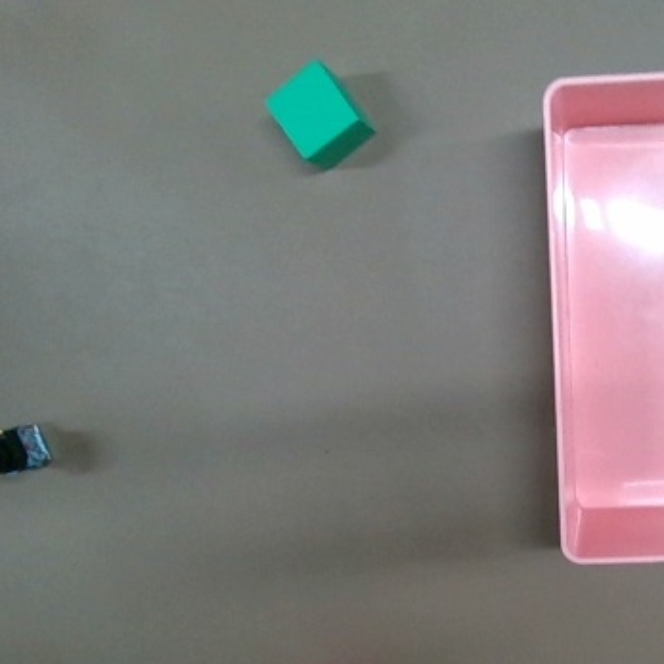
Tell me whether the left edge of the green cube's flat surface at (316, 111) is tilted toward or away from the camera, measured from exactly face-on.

away

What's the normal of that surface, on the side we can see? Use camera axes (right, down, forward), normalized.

(-0.31, 0.07, -0.95)

